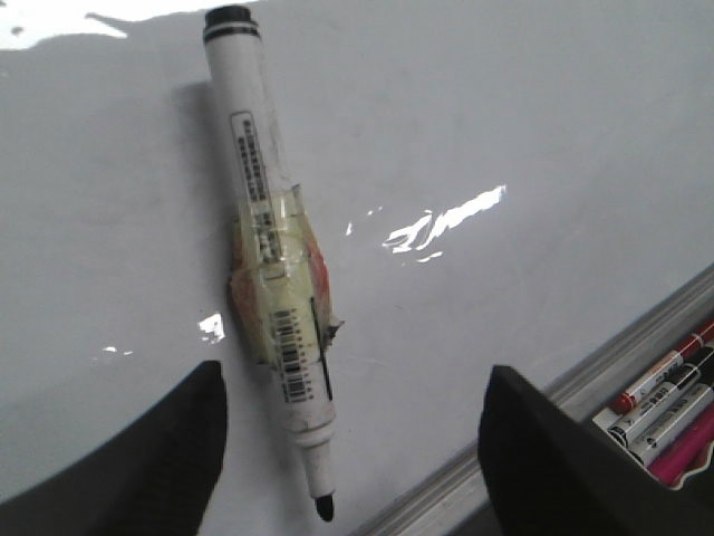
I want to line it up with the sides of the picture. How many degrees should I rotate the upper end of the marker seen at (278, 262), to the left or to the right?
turn it 11° right
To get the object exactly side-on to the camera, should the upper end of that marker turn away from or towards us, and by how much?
turn it 8° away from us
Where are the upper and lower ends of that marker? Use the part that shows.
(225, 6) and (329, 520)
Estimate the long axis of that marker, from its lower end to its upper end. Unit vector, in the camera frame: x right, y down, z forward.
x=-0.18, y=-0.97, z=-0.14
